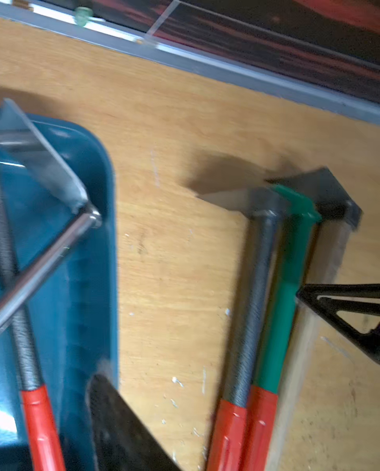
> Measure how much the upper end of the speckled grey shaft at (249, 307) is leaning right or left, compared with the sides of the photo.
Right by 8 degrees
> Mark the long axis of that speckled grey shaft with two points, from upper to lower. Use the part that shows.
(263, 214) and (235, 405)
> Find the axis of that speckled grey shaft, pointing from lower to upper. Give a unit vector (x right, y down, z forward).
(0.14, -0.96, 0.23)
